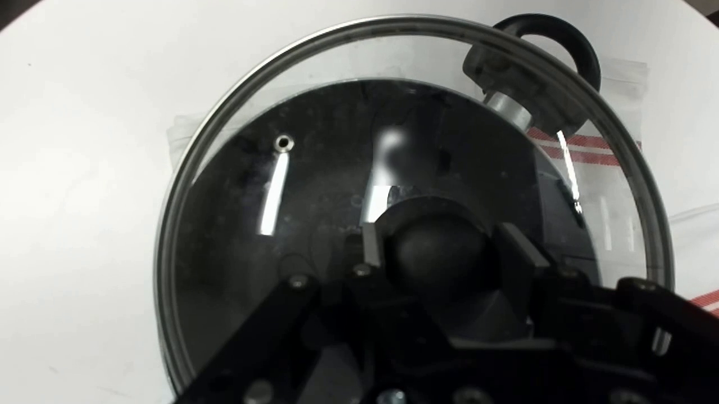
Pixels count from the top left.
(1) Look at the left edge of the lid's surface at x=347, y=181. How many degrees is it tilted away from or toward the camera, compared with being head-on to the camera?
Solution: 3 deg toward
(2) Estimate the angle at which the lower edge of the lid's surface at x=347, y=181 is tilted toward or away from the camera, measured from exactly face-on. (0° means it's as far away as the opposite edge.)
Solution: 7 deg toward
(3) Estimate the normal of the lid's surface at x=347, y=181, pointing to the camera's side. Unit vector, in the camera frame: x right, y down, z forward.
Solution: (0.08, -0.08, -0.99)
